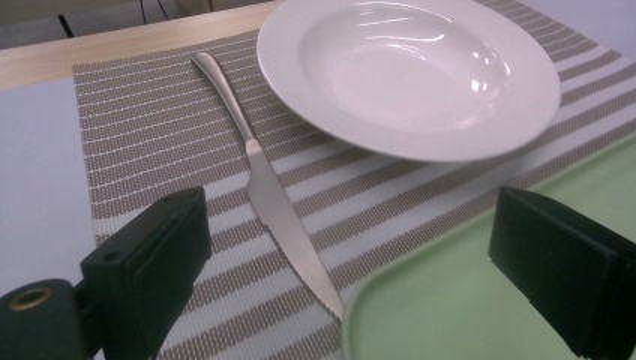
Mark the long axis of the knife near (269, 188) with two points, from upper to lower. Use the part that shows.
(206, 50) and (330, 322)
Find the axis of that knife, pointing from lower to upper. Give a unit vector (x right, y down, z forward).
(-0.43, -0.77, 0.48)
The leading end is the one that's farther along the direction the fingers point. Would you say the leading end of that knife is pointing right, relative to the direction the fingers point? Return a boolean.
false
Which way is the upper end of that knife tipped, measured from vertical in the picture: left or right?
left
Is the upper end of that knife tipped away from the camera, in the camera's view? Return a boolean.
true
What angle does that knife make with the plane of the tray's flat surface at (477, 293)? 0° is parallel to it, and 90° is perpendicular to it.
0°
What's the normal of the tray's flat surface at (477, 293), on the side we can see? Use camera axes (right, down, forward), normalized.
(0.08, -0.56, -0.83)
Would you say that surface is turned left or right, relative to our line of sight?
right
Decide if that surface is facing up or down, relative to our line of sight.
up
